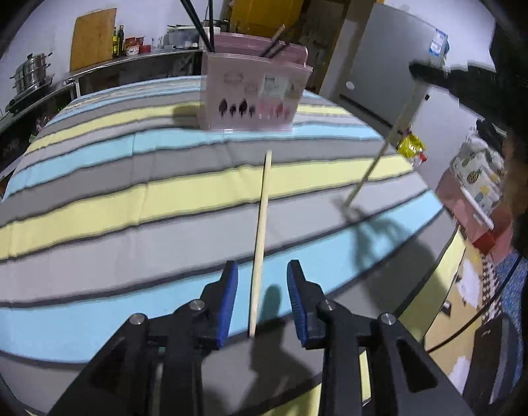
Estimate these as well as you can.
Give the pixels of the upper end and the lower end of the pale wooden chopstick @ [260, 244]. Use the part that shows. [268, 150] and [251, 337]
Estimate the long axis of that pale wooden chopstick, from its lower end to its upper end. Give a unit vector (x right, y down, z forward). (0.07, -0.74, 0.67)
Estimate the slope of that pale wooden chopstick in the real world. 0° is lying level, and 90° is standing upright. 0°
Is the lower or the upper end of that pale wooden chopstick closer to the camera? lower
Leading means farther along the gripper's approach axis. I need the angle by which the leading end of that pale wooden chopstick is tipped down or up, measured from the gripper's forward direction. 34° up
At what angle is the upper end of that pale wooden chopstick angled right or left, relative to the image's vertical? 5° right
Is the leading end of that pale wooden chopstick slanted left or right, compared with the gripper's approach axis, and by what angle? 6° right
